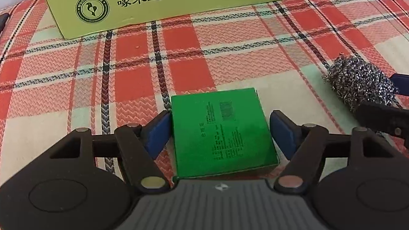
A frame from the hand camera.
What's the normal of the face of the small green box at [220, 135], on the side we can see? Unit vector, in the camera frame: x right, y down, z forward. x=0.00, y=-0.47, z=-0.88
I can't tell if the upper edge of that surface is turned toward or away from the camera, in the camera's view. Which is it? Away from the camera.
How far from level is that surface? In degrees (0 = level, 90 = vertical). 2 degrees.
